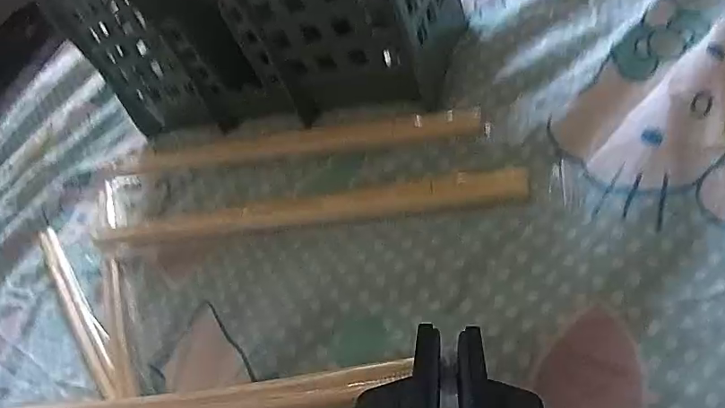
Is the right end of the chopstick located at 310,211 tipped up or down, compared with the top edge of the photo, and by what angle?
up by 8°
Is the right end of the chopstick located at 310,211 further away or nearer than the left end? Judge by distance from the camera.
nearer
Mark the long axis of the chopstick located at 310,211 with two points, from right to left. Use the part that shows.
529,181 and 94,242
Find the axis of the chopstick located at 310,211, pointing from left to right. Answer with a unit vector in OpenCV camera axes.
[0.91, -0.12, -0.40]
